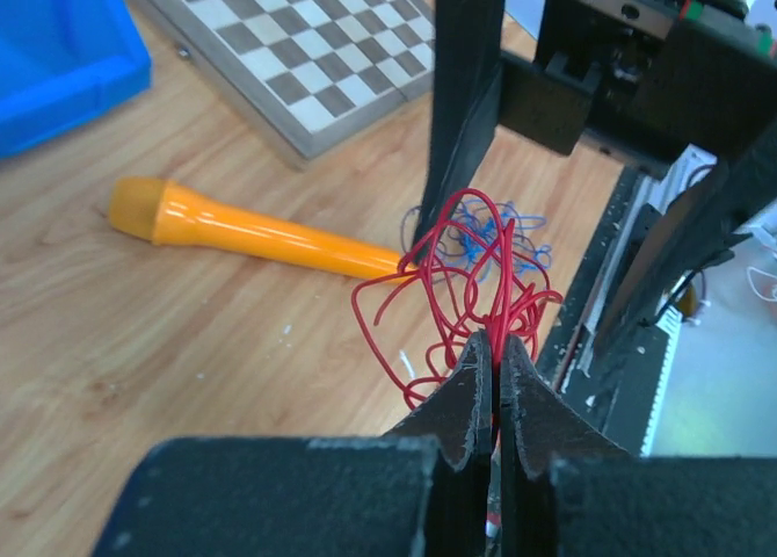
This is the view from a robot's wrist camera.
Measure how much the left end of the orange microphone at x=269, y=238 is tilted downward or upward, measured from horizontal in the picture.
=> 13° up
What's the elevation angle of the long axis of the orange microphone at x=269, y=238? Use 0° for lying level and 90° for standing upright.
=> 5°
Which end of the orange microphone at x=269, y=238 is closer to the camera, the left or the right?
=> left
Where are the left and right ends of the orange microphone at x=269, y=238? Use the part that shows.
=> x=110, y=202 and x=398, y=267
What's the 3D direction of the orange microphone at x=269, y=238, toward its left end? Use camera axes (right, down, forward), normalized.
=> x=-0.91, y=-0.20, z=-0.36
